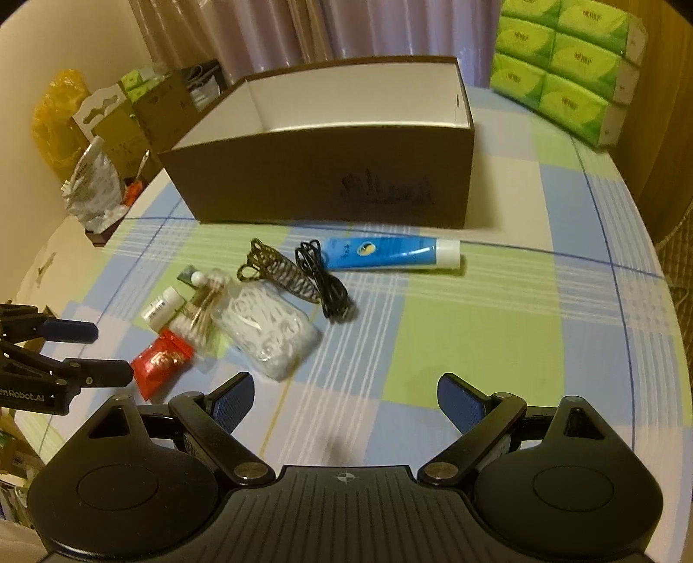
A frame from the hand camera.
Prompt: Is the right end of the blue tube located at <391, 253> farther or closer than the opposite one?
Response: Closer.

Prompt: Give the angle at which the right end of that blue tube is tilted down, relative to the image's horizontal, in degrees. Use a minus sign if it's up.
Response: 0

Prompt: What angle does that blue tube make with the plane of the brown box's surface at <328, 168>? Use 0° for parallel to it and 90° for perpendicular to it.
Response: 4°.

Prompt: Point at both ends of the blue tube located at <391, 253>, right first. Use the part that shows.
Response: <460, 254> and <322, 253>

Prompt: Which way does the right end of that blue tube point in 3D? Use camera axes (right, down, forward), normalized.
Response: x=0.90, y=0.03, z=-0.44

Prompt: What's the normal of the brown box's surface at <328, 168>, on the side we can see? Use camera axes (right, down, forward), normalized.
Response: x=-0.21, y=0.82, z=-0.53

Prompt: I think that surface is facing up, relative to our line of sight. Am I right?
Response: No.

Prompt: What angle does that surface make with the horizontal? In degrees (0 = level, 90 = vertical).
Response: 89°.

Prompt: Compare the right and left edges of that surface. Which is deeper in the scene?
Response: Left.

